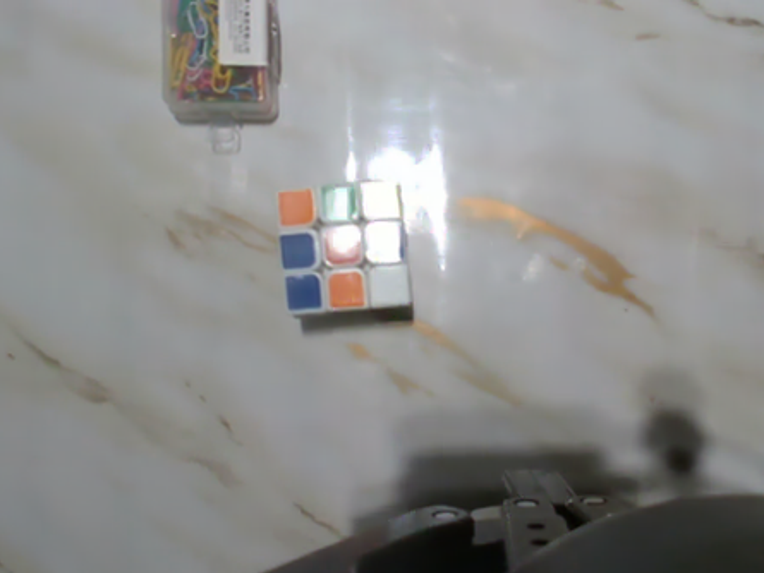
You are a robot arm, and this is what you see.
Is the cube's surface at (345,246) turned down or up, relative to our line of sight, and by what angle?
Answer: Up by 6°.
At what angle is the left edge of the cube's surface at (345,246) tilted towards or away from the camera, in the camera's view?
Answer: Away from the camera by 3°.
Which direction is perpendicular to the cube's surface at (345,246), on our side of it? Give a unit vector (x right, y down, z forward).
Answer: [0.00, -0.04, -1.00]
